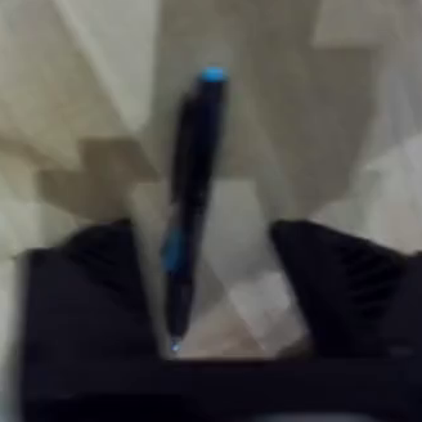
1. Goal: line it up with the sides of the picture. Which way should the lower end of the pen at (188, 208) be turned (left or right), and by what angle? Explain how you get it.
Ends: lower (169, 351); upper (206, 66)
Result: Turn it 7 deg right
